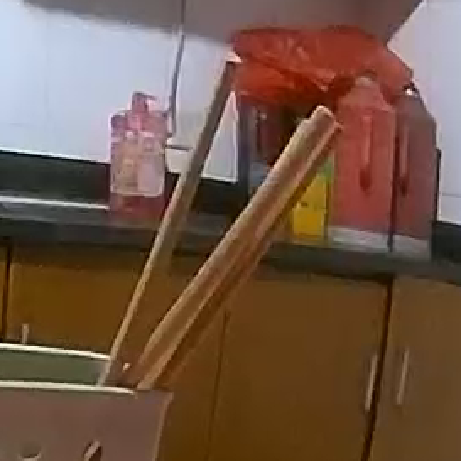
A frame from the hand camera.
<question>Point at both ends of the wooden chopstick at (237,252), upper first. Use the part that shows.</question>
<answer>(331,112) and (138,390)</answer>
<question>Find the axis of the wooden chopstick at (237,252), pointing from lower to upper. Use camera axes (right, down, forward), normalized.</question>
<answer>(0.59, -0.80, 0.03)</answer>
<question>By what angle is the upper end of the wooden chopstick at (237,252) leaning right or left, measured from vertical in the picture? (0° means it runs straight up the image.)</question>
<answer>35 deg right</answer>
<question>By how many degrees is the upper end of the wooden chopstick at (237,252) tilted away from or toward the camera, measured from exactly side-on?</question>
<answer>1 deg away</answer>
